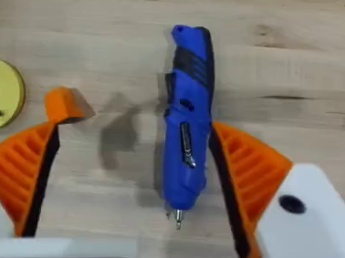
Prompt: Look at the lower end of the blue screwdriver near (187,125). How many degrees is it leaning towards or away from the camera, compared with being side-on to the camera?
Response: 1° towards the camera

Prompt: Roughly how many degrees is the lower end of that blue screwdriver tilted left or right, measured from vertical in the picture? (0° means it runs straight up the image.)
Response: 5° left

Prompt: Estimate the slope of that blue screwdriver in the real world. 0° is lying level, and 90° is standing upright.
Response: 2°

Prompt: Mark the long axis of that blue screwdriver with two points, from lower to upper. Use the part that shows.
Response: (178,228) and (196,25)

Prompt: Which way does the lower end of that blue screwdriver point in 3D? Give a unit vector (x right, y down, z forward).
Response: [-0.10, 1.00, 0.00]

